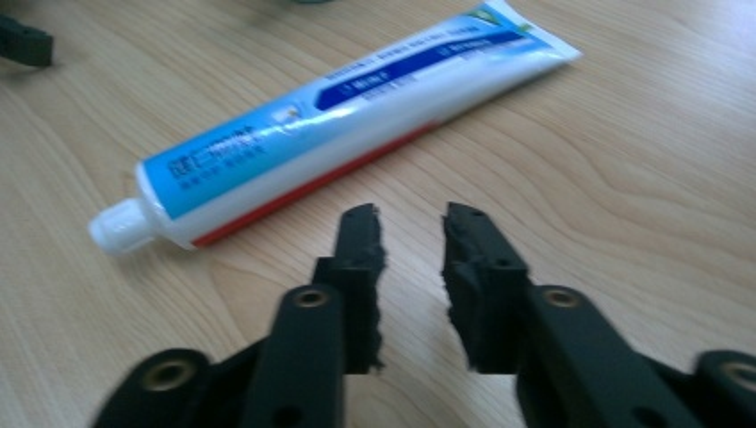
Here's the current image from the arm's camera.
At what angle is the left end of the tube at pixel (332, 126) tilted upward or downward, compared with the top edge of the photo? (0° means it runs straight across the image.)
27 degrees down.
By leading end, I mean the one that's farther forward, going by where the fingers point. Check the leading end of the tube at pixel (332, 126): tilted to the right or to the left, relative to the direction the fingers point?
Right.
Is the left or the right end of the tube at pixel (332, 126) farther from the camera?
Right.
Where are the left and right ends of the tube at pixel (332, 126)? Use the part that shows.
(98, 246) and (566, 8)
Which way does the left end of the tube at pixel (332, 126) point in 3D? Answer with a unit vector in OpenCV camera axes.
(-0.83, 0.49, -0.25)
